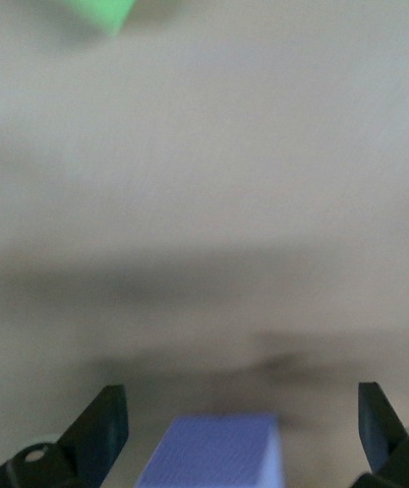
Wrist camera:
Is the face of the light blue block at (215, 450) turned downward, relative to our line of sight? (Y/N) N
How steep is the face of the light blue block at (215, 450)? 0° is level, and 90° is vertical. 85 degrees.
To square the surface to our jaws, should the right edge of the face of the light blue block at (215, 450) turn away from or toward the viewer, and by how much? 0 degrees.
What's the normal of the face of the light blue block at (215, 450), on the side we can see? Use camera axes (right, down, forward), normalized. [-0.02, -1.00, -0.05]
